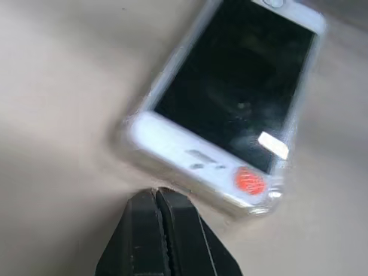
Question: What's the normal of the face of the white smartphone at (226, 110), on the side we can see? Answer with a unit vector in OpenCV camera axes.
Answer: [0.34, -0.47, -0.82]

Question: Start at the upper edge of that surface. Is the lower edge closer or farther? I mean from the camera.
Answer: closer

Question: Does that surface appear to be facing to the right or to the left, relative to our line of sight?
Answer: right

